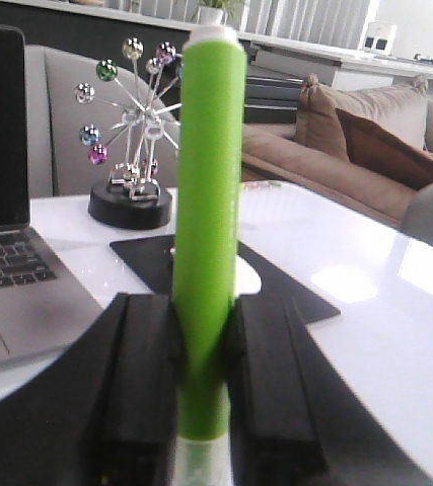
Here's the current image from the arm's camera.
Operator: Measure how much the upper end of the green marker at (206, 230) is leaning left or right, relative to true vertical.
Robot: left by 11 deg
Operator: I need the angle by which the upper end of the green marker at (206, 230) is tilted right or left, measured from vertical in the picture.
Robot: right by 1 deg
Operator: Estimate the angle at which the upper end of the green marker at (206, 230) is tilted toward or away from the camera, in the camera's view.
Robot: toward by 5 deg
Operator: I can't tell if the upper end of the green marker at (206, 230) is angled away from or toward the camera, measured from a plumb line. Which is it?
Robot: away
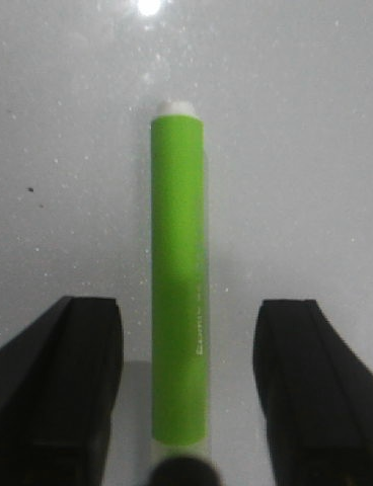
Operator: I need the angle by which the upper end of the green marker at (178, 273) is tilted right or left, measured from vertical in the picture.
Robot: left by 1 deg
